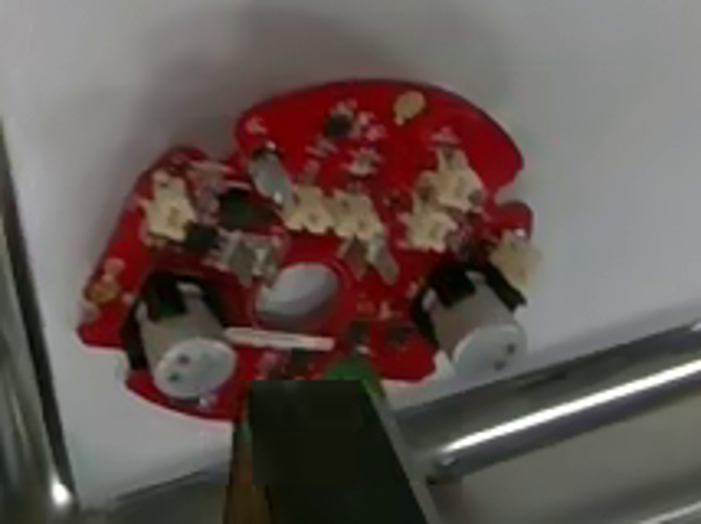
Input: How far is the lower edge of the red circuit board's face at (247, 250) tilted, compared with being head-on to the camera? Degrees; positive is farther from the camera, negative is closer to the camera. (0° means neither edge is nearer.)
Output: 46
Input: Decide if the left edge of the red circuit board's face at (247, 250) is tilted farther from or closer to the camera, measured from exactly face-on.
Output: closer
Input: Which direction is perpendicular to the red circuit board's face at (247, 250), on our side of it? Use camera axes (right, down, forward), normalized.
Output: (0.39, 0.68, -0.62)
